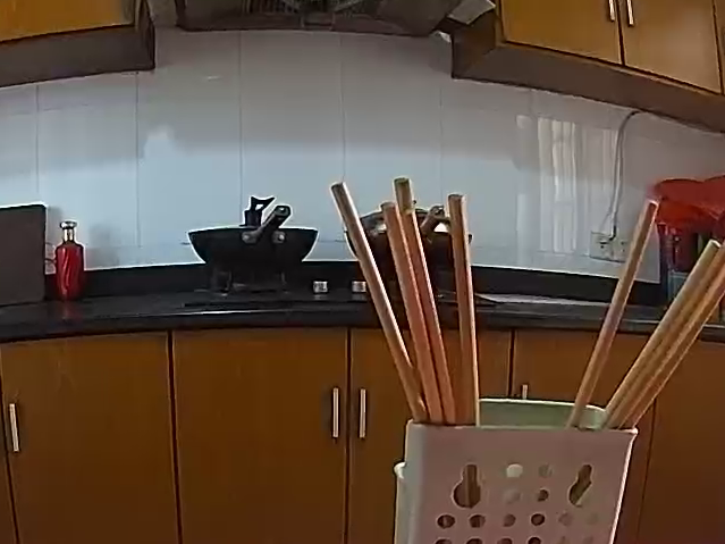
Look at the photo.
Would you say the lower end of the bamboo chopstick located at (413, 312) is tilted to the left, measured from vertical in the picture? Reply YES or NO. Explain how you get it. Ends: lower (436, 423); upper (388, 203)
Result: NO
